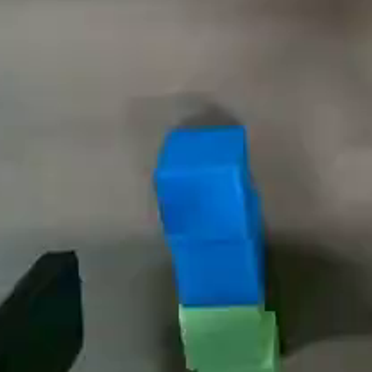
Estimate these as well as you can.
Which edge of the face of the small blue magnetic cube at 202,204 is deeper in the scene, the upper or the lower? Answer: The lower edge
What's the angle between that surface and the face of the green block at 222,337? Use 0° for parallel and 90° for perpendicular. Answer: 6°
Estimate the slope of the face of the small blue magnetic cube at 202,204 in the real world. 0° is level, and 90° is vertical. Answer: 1°
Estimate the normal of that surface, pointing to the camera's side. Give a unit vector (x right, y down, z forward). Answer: [-0.13, 0.52, -0.85]
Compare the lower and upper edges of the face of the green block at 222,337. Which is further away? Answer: The lower edge
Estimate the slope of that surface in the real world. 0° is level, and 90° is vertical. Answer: 5°
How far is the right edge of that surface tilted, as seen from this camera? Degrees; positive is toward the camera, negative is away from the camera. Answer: 4
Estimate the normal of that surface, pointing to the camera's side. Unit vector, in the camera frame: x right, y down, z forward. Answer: [-0.10, 0.60, -0.79]
